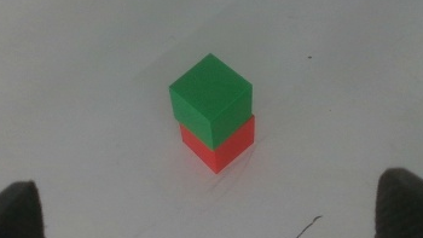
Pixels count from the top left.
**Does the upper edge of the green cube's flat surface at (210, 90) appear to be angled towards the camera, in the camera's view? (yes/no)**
no

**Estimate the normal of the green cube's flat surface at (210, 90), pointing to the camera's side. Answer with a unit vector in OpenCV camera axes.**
x=-0.04, y=-0.47, z=-0.88

